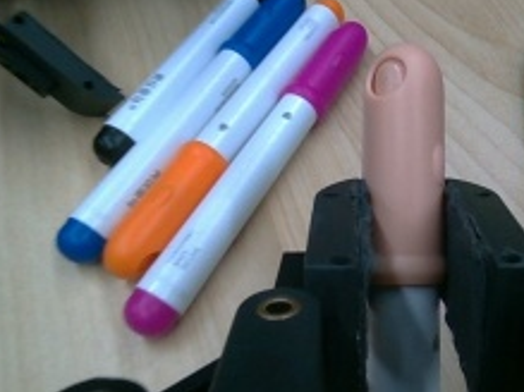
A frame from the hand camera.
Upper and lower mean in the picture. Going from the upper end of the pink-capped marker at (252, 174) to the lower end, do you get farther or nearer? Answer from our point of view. Nearer
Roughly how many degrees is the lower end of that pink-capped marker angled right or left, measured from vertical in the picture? Left by 36°
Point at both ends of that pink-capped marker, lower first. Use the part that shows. (136, 332) and (361, 26)
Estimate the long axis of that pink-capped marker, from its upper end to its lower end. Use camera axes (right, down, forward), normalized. x=-0.53, y=0.76, z=-0.38
